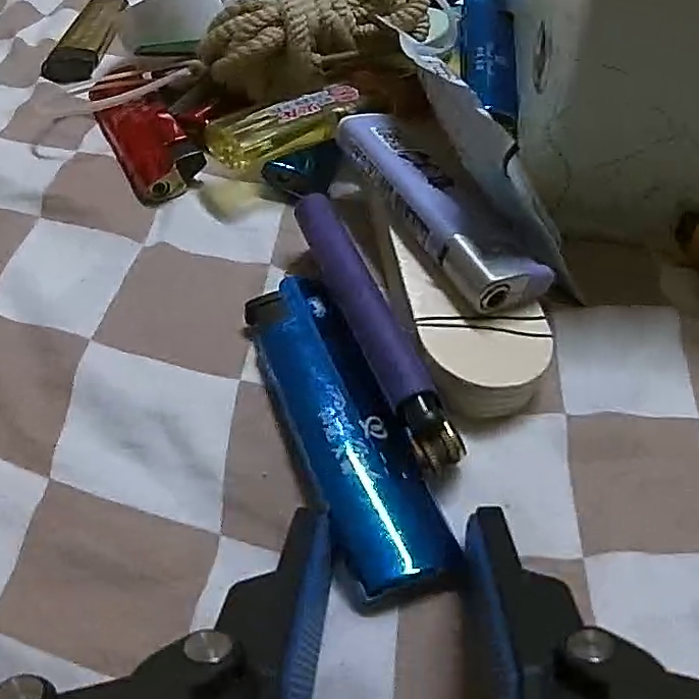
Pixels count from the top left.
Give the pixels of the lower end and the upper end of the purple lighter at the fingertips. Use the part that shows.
(450, 466) and (304, 194)
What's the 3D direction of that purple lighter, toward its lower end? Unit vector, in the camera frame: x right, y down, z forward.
x=0.38, y=0.76, z=-0.53
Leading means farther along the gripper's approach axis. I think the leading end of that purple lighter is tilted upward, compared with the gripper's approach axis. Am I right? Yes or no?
Yes.
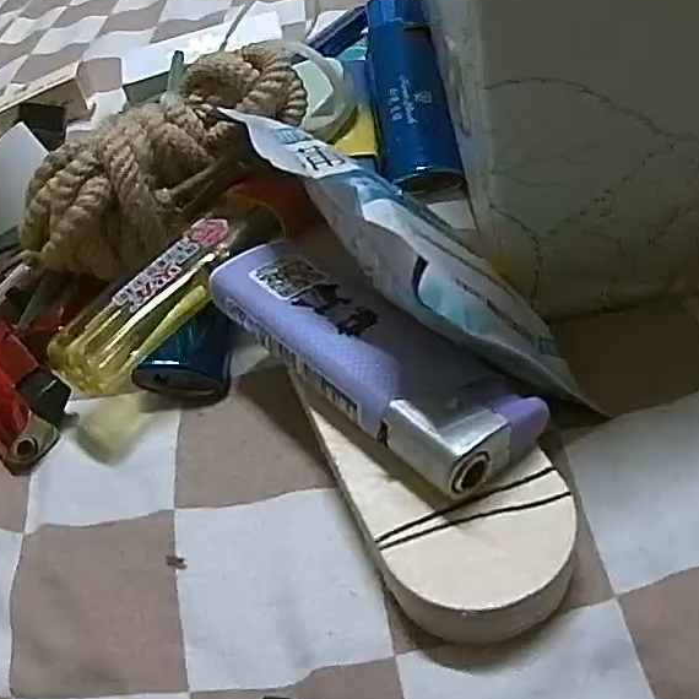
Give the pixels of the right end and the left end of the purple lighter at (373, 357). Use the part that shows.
(514, 473) and (234, 242)
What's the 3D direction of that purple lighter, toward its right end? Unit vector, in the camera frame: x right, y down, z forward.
x=0.58, y=0.49, z=-0.65
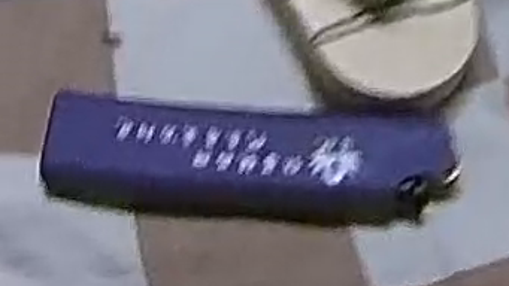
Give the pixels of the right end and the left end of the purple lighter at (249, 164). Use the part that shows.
(456, 171) and (42, 143)
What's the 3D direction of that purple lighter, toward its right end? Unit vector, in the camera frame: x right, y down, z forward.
x=1.00, y=0.07, z=-0.05
